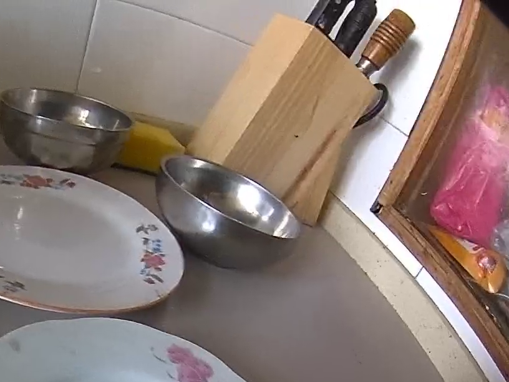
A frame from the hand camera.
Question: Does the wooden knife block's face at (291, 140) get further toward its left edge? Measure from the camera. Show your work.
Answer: Normal (right, down, forward): [0.43, 0.46, -0.78]
Result: no

